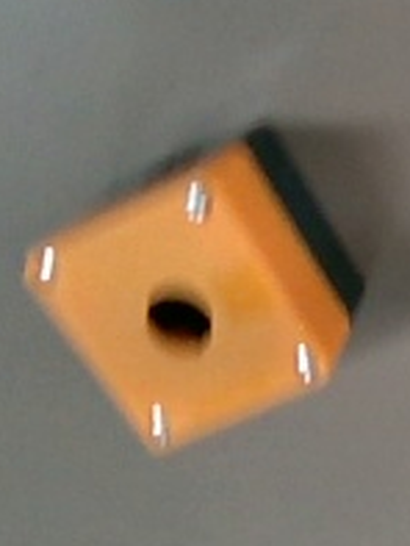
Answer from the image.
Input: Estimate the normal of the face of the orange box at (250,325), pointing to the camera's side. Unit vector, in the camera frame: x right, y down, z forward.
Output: (-0.33, 0.41, -0.85)
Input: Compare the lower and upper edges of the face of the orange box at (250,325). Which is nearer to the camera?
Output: the upper edge
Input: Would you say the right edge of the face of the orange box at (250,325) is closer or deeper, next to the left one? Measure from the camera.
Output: closer
